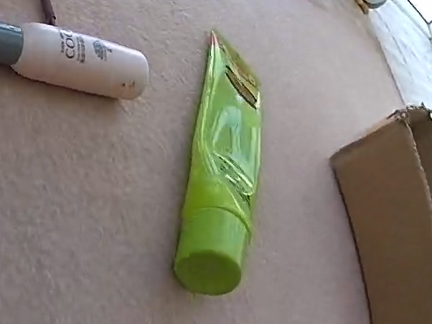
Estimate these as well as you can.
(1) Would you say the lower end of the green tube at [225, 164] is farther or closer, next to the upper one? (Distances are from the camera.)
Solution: closer
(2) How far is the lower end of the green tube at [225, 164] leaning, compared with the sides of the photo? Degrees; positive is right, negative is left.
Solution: -6
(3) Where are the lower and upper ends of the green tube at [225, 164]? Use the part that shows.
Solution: [203, 293] and [232, 33]
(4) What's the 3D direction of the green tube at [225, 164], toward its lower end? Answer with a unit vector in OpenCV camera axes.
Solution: x=-0.10, y=0.63, z=-0.77
